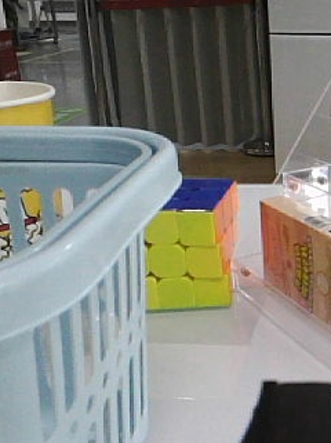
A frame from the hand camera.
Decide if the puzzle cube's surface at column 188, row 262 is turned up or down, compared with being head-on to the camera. down
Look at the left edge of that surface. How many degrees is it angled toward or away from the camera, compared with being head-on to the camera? 7° away from the camera
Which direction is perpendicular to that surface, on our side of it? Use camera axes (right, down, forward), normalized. (-0.15, 0.38, -0.91)
